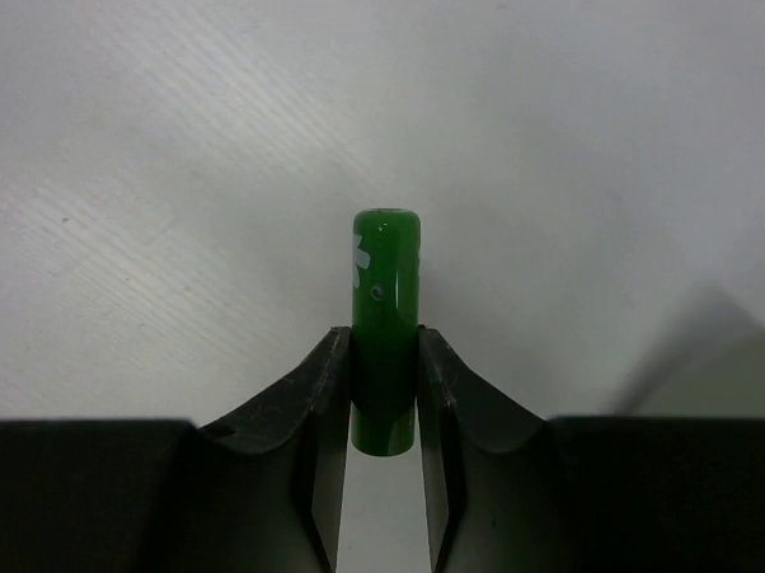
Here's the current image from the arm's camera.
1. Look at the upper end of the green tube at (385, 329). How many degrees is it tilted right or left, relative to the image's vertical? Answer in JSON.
{"direction": "right", "degrees": 2}
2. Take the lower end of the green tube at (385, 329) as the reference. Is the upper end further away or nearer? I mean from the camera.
Nearer.
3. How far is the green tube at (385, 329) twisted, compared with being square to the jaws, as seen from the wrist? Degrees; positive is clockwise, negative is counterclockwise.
4
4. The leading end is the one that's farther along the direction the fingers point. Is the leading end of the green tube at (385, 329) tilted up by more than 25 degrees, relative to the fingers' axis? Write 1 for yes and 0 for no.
1
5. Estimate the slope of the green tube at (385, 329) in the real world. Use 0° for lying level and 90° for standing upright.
1 degree.
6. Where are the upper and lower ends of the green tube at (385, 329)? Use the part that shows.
(390, 209) and (380, 455)
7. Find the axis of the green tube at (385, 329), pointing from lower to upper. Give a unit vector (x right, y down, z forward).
x=0.04, y=-0.98, z=-0.18
